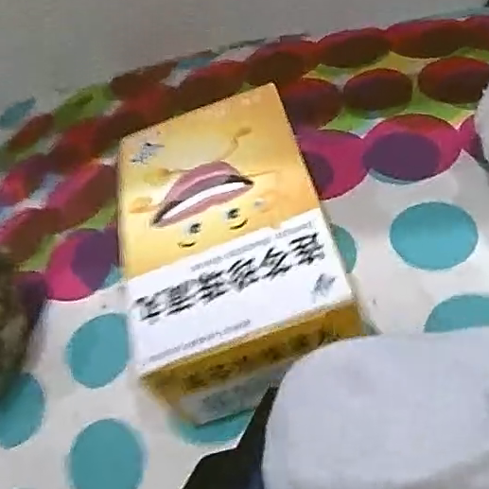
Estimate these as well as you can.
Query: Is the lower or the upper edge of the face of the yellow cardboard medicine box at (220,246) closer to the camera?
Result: Lower
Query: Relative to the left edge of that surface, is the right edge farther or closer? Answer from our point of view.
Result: Closer
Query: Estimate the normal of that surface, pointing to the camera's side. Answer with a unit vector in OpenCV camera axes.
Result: x=-0.31, y=-0.61, z=-0.73
